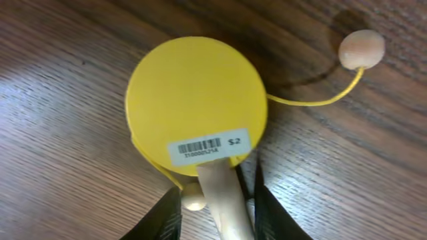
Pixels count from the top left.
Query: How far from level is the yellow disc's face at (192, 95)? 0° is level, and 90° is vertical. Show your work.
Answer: Normal (right, down, forward): (-0.01, 0.25, -0.97)
Up: (-0.09, 0.33, -0.94)
Result: 7°
